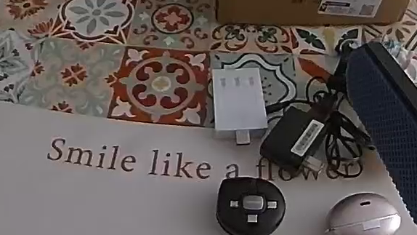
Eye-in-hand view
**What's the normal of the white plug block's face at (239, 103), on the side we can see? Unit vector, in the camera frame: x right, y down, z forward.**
[0.06, -0.57, -0.82]

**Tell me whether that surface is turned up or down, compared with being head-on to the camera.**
up

